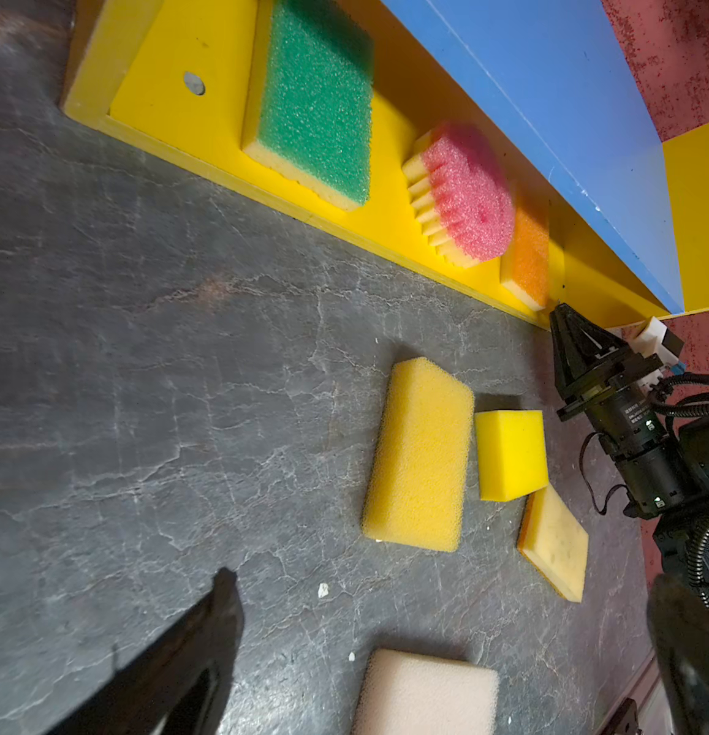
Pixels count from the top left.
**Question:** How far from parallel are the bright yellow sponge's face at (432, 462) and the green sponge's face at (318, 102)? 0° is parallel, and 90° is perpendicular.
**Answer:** 2°

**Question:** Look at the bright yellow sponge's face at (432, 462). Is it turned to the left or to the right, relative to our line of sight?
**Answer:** To the right

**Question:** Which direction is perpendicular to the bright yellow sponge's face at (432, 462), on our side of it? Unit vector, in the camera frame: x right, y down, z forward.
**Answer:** [0.61, -0.14, -0.78]

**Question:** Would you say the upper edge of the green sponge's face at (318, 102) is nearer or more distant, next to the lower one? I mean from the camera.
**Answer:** More distant

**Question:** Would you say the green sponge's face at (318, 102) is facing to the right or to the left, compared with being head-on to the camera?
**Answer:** To the right

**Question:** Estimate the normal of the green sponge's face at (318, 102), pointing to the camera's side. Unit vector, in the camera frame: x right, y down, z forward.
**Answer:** [0.63, -0.11, -0.77]

